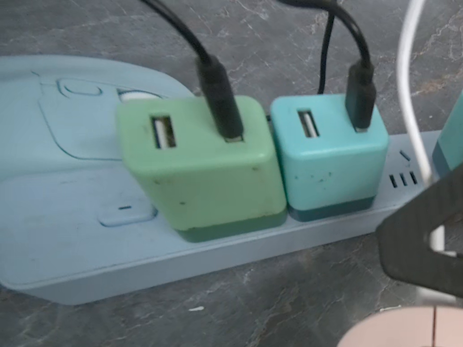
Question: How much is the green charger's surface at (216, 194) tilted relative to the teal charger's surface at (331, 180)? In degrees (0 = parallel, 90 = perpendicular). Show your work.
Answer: Normal (right, down, forward): x=0.12, y=0.78, z=-0.61
Other normal: x=0.15, y=0.77, z=-0.62
Result: 1 degree

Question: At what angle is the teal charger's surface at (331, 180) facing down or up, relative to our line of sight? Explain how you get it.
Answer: Normal (right, down, forward): x=0.15, y=0.77, z=-0.62
Result: 54 degrees down

